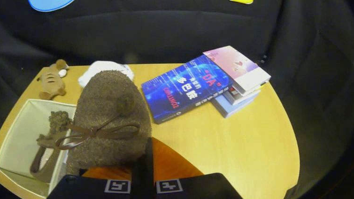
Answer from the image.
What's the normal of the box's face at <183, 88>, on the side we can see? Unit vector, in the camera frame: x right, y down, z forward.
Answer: x=-0.19, y=-0.51, z=-0.84
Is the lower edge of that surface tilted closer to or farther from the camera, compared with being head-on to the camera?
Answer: closer to the camera
